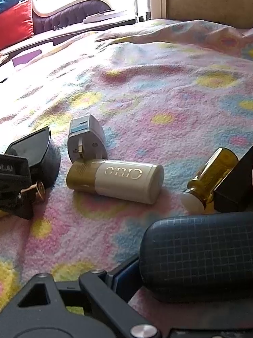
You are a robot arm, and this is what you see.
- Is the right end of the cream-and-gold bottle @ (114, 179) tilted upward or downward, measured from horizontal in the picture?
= Downward.
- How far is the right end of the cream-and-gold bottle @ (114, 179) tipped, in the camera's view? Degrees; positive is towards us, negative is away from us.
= 36
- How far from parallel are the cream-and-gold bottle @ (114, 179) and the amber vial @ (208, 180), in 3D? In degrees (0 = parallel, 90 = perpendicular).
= 75 degrees.
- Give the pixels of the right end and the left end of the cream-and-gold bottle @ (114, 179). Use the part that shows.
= (162, 187) and (67, 171)
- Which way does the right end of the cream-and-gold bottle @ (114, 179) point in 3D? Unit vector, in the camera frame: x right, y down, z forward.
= x=0.84, y=0.12, z=-0.54
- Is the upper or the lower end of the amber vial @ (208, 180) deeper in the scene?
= The upper end.
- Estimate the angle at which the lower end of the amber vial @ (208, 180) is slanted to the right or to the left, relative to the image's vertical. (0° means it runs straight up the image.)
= To the left by 35 degrees.
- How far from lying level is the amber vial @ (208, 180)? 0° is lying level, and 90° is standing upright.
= 8 degrees.
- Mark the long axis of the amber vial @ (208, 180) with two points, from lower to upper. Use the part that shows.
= (187, 210) and (229, 149)
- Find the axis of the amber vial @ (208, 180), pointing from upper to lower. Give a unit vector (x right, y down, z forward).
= x=-0.63, y=0.70, z=-0.34
